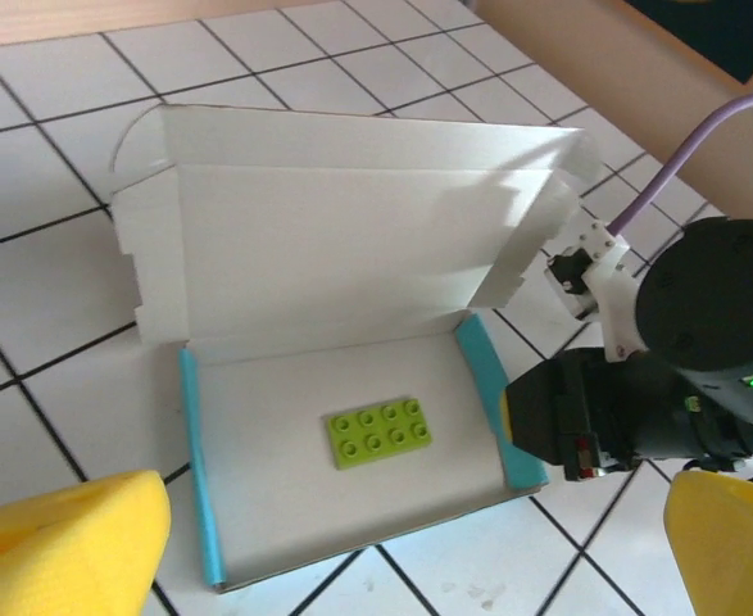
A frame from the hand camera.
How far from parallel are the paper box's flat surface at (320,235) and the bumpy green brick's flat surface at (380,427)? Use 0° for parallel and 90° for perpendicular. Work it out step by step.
Normal (right, down, forward): [0.28, 0.81, -0.51]
Other normal: [0.24, -0.54, -0.81]
Result: 88°
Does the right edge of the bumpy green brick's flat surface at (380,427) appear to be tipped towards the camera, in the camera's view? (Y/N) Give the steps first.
Normal (right, down, forward): [0.24, -0.54, -0.81]
Result: N
